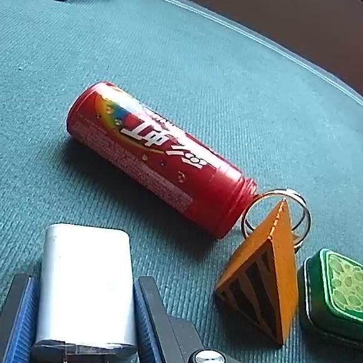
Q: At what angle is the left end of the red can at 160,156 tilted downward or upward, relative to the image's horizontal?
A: Up by 36°
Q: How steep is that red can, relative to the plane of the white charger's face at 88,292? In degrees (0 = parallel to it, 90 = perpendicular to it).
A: 10°
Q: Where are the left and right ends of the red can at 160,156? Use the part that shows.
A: 77,97 and 241,217
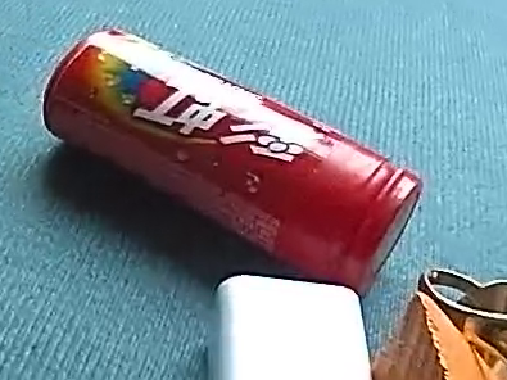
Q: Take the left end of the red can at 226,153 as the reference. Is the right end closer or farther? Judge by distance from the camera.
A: Closer
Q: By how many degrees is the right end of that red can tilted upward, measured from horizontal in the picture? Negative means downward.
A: -28
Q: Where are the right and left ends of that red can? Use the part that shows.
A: 394,246 and 55,65
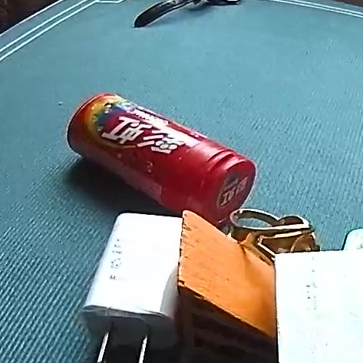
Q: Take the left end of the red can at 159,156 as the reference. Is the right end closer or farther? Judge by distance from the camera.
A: Closer
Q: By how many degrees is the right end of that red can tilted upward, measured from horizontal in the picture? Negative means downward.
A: -27
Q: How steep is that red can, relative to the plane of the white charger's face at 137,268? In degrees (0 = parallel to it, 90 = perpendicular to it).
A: 1°
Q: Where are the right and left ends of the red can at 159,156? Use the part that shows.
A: 247,200 and 73,113
